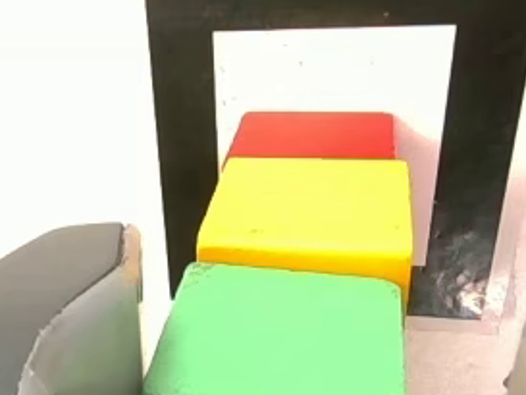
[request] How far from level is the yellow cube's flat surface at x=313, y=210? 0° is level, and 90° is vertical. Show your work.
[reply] Normal (right, down, forward): x=-0.02, y=-0.91, z=-0.42
Up: x=-0.12, y=0.43, z=-0.89
Result: 89°
